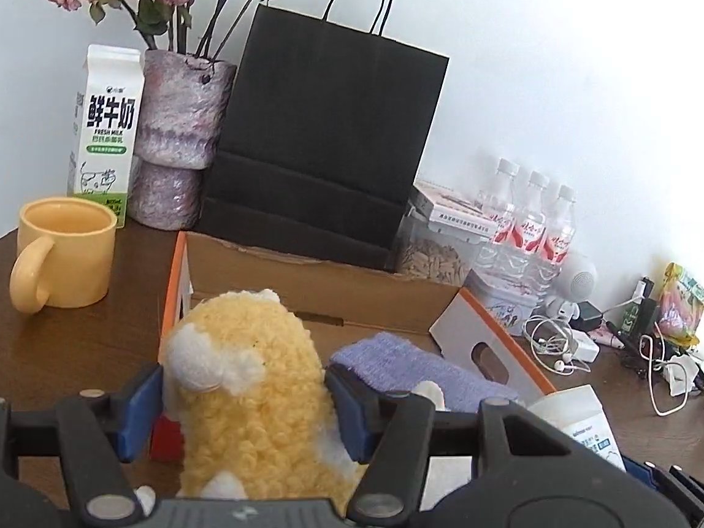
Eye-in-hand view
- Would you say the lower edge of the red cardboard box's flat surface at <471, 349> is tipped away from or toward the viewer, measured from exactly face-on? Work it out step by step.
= Normal (right, down, forward): (-0.81, -0.38, -0.45)
Result: Toward.
